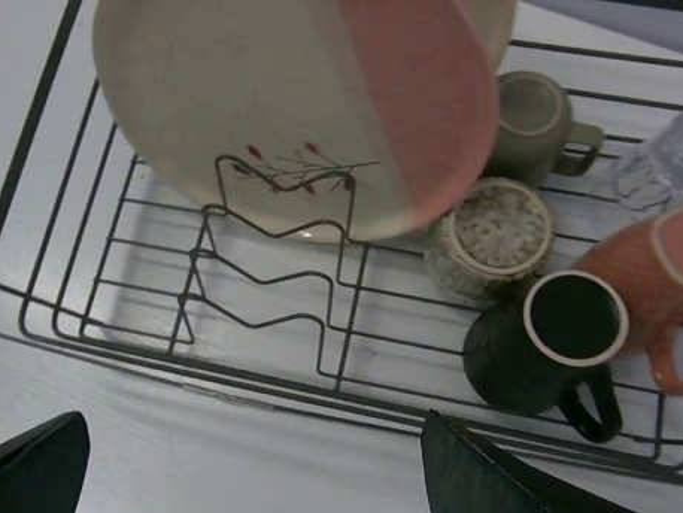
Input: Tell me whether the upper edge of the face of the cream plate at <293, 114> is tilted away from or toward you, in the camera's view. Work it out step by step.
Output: Normal (right, down, forward): [-0.18, 0.80, -0.57]
Result: toward me
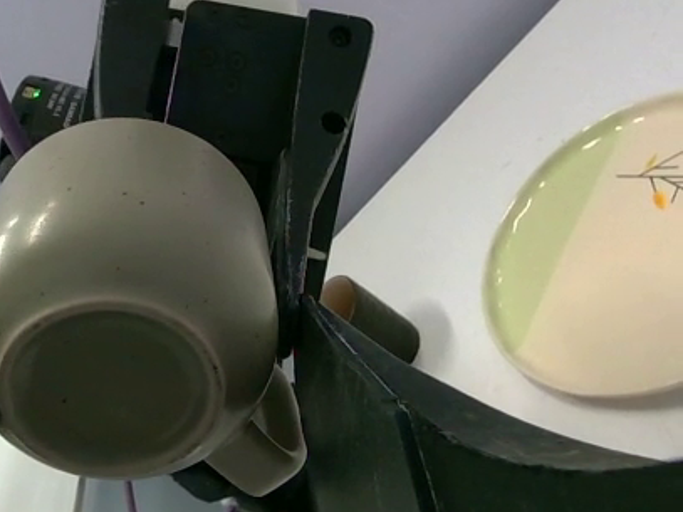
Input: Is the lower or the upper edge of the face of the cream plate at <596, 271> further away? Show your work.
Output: Normal (right, down, forward): [-0.76, -0.43, -0.49]
Result: the upper edge
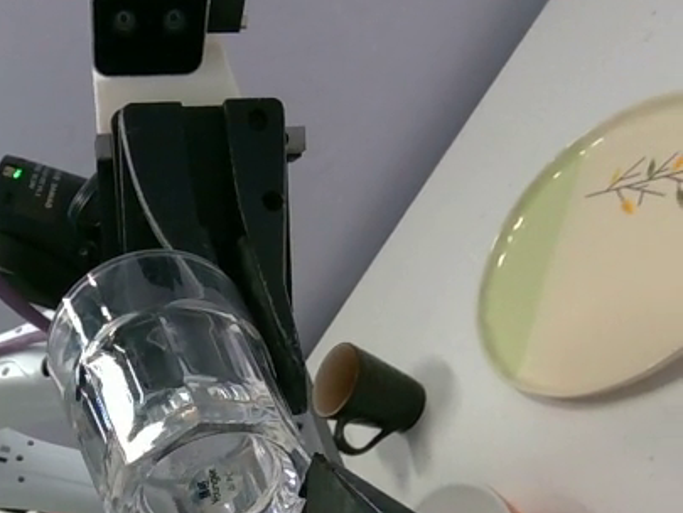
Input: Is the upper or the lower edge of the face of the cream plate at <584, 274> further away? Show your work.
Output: Normal (right, down, forward): [-0.82, -0.39, -0.42]
Result: the upper edge
